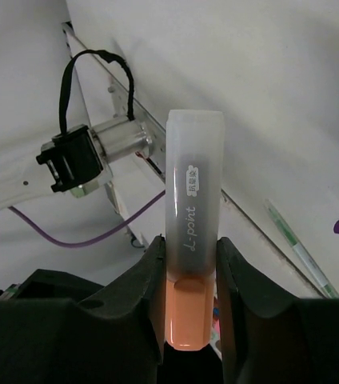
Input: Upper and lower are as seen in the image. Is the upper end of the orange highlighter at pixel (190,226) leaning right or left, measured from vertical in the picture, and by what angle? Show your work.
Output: Ends: upper (195,110); lower (185,350)
Result: 2° right.
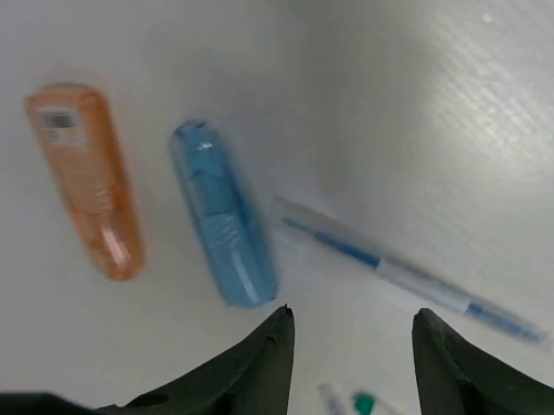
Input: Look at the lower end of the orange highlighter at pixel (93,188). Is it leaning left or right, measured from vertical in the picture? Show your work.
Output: Ends: lower (127,279); upper (55,85)
Result: Right.
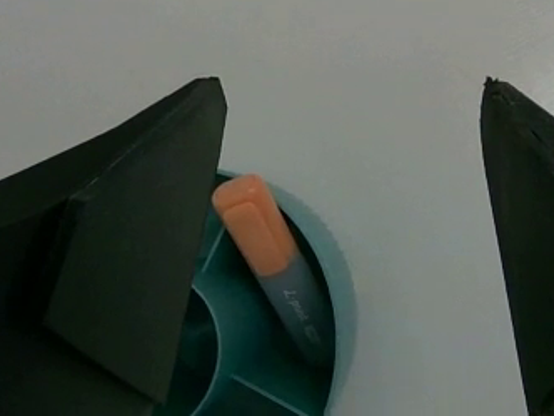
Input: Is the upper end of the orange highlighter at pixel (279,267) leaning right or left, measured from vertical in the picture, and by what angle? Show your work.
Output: Ends: upper (232,178); lower (330,363)
Result: 28° left.
